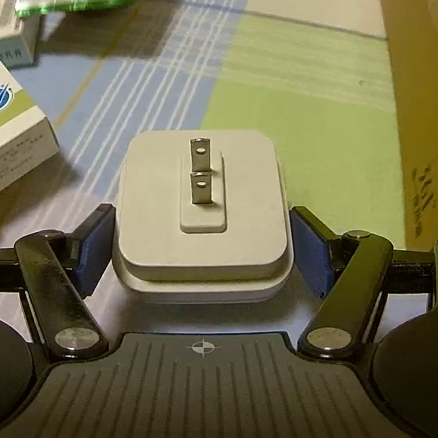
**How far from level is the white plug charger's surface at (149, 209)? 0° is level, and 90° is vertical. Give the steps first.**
Normal (right, down, forward): x=0.02, y=-0.48, z=-0.88
Up: x=0.04, y=-0.47, z=-0.88
Result: 1 deg

